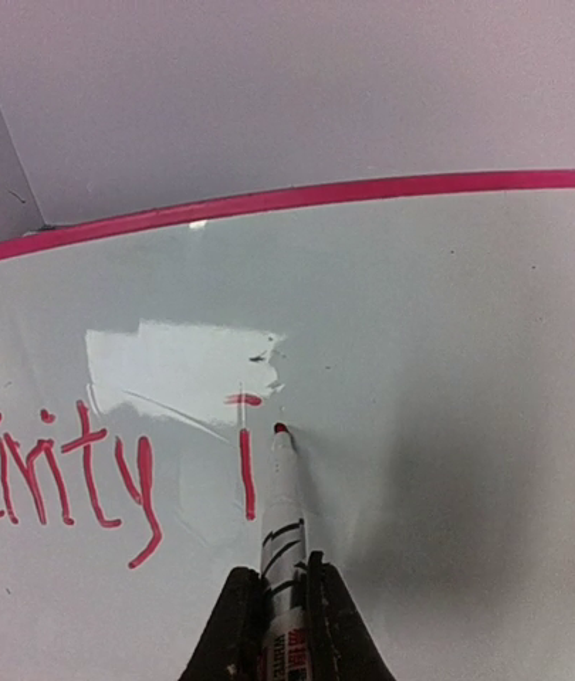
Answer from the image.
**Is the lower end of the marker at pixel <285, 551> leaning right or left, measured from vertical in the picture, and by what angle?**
0 deg.

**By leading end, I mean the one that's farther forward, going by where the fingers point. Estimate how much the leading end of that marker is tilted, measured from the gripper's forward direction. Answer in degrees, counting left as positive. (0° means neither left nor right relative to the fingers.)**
-1

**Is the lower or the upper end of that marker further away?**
Upper.

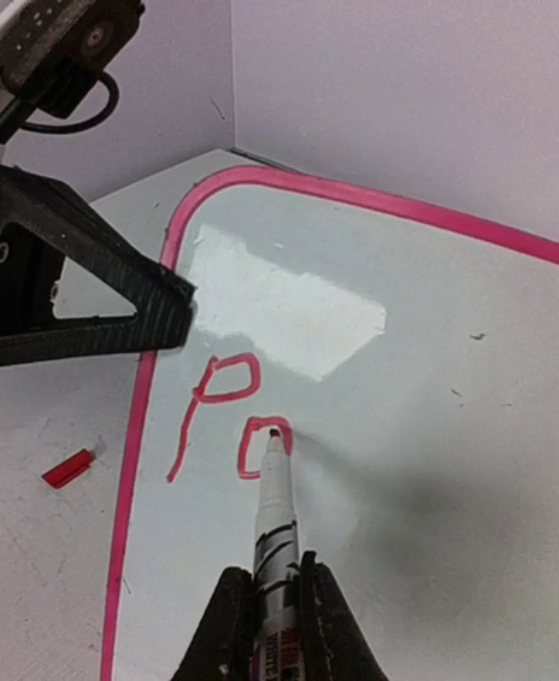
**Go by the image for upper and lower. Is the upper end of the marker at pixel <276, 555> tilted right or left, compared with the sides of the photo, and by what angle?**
0 deg.

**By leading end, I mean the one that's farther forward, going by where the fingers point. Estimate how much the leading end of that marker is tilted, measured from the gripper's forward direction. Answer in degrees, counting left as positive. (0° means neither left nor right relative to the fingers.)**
-1

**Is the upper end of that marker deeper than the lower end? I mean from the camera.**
Yes.

